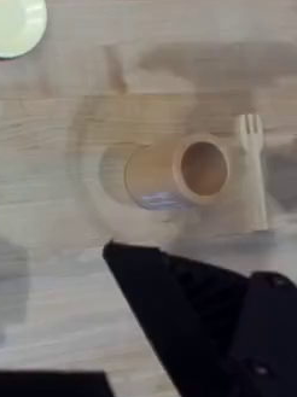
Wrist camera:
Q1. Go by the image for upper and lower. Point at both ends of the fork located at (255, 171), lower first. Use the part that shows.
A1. (263, 230) and (248, 113)

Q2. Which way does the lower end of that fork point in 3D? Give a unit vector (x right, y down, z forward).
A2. [0.12, 0.99, 0.00]

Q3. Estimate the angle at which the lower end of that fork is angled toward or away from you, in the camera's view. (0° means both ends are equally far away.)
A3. toward me by 1 degree

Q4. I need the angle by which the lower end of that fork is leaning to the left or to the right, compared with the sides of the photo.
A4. to the right by 7 degrees

